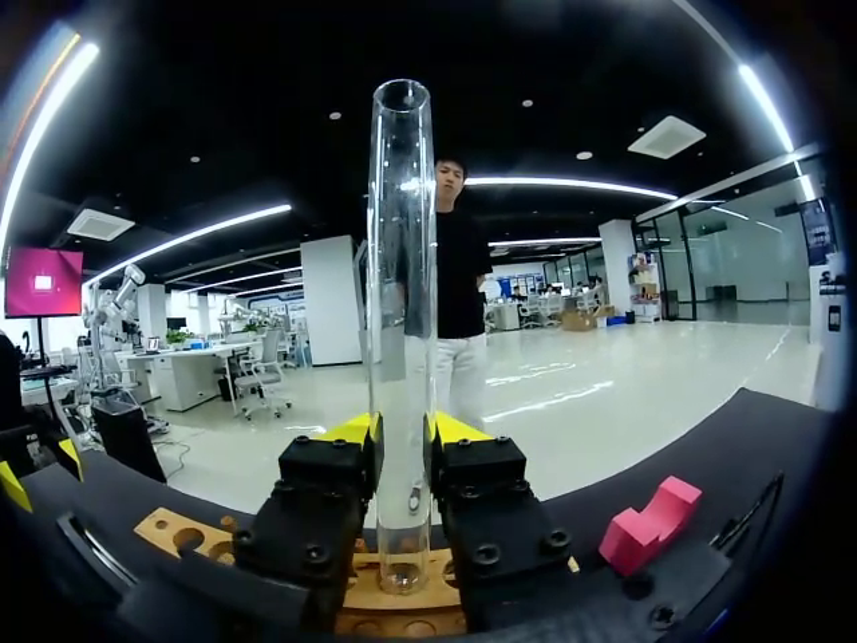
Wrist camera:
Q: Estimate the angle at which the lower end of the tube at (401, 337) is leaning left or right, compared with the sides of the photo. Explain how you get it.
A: Ends: lower (404, 592); upper (404, 79)
Result: 0 degrees.
